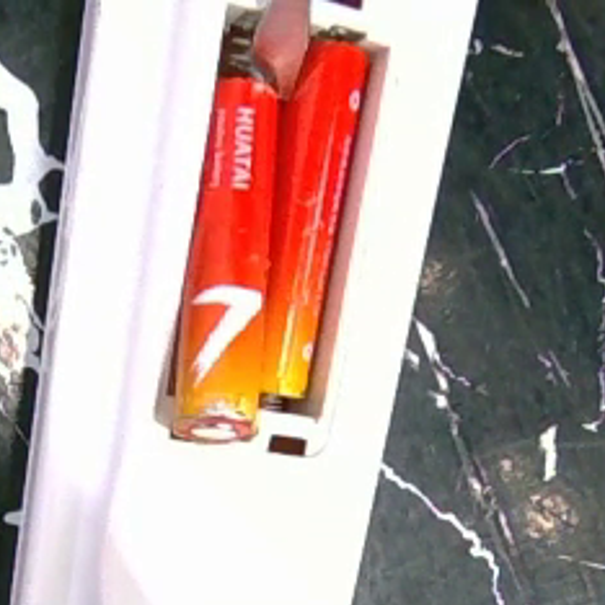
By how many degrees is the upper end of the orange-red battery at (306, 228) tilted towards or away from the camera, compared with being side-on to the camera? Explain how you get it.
Ends: upper (331, 39); lower (283, 396)
Axis, lower to upper (right, down, forward): [0.12, -0.99, 0.09]
Result: away by 9 degrees

